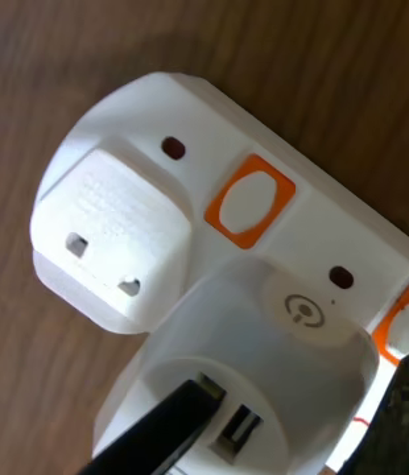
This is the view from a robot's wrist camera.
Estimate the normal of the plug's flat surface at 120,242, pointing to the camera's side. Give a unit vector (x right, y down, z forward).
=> [-0.51, 0.23, -0.83]
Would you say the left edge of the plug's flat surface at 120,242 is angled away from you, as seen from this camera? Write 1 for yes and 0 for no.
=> 1
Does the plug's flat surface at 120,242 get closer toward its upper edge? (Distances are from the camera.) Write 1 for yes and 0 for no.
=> 1
